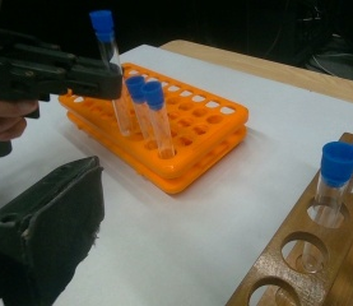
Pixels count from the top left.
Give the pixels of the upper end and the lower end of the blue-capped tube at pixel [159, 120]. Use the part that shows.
[151, 81] and [168, 158]
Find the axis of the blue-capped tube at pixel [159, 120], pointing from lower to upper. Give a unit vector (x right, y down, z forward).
[-0.12, -0.70, -0.71]
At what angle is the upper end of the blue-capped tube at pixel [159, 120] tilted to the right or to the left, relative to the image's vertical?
12° left.
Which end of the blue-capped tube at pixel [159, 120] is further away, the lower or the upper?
Lower.
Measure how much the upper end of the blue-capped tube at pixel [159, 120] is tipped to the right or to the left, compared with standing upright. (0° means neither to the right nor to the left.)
2° right.
